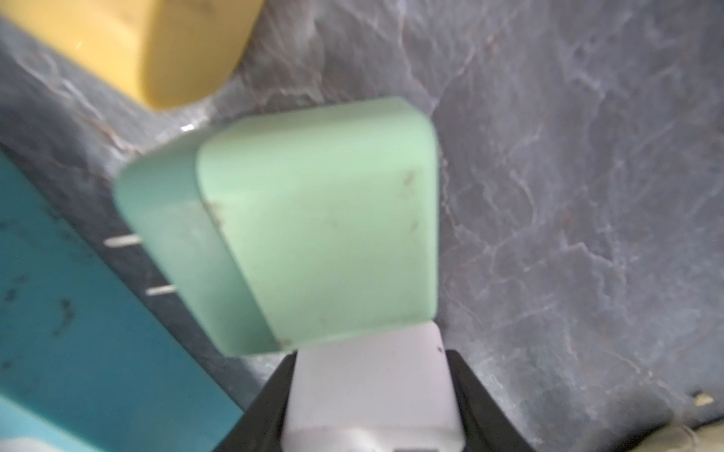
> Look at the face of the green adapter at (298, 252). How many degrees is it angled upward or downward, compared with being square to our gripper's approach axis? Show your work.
Normal (right, down, forward): [0.08, 0.52, -0.85]
Fingers: [0.01, -0.46, 0.89]
Result: 4 degrees down.
